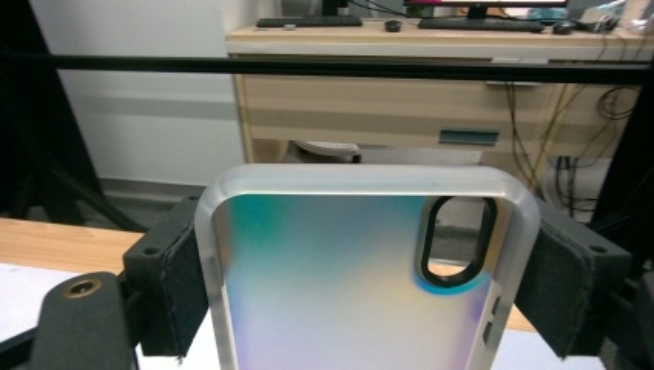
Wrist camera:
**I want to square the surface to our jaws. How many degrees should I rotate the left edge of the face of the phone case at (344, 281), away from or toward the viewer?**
Turn it 3° away from the viewer.

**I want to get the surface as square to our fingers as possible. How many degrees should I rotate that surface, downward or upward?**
Turn it 8° upward.

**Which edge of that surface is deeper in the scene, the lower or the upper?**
The lower edge.

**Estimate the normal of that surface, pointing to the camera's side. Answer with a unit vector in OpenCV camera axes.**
x=0.05, y=0.44, z=-0.90

